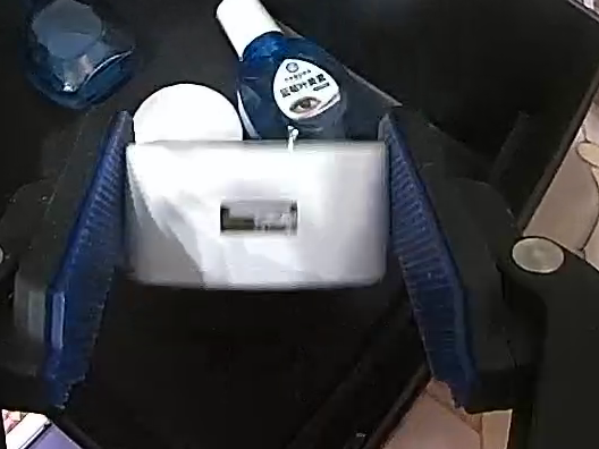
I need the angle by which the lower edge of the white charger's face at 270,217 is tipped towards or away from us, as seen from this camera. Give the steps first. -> Normal (right, down, forward): (0.09, 0.19, -0.98)
Result: 11 degrees away
